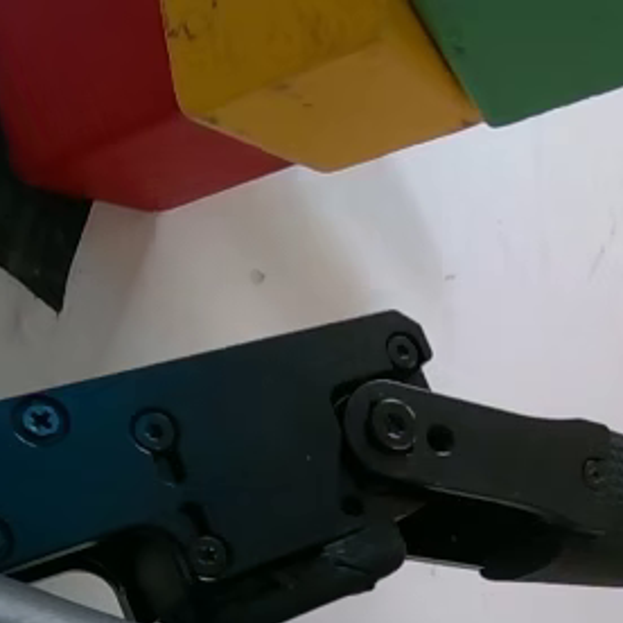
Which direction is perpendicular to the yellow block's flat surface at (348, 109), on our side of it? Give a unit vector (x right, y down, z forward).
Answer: [0.09, 0.97, -0.23]
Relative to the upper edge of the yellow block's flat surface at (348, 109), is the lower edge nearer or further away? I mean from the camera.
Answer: Further away.
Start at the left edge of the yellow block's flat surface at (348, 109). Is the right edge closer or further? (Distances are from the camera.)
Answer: Further.
